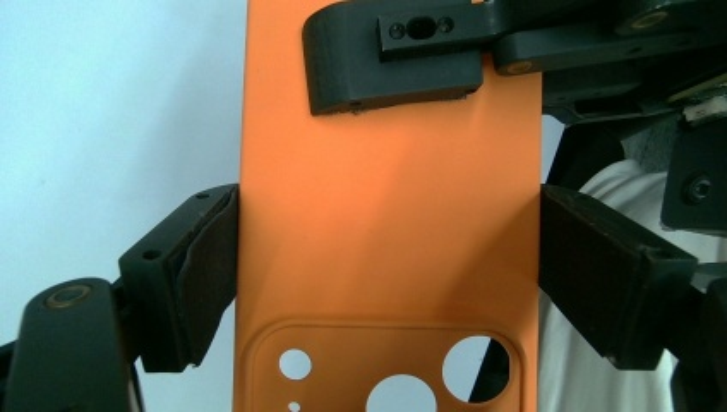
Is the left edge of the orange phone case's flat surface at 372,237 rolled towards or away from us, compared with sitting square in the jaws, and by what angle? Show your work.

Normal (right, down, forward): x=-0.01, y=0.06, z=-1.00
Line between the fingertips: x=1.00, y=0.01, z=0.00
Result: 1 degree away from us.

